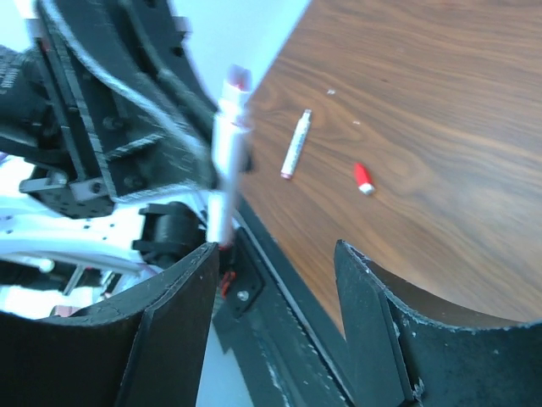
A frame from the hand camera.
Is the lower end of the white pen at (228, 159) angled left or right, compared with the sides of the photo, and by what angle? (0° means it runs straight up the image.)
left by 6°

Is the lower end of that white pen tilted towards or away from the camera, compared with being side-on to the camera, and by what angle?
away by 33°

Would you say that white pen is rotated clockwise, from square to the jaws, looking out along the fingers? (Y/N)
Y

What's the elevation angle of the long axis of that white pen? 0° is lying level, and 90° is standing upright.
30°

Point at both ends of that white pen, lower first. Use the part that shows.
(220, 247) and (237, 66)

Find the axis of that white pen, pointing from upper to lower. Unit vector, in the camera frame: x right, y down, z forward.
x=-0.16, y=0.78, z=0.60

